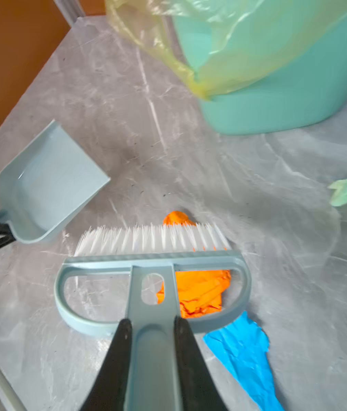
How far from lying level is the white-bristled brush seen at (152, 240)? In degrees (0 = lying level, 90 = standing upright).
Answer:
23°.
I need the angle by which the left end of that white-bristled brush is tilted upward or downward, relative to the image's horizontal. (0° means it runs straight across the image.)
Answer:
Downward by 3°.
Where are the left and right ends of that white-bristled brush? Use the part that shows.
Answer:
(74, 244) and (229, 235)
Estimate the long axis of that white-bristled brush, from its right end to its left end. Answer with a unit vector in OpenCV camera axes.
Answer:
(-0.99, 0.04, -0.15)
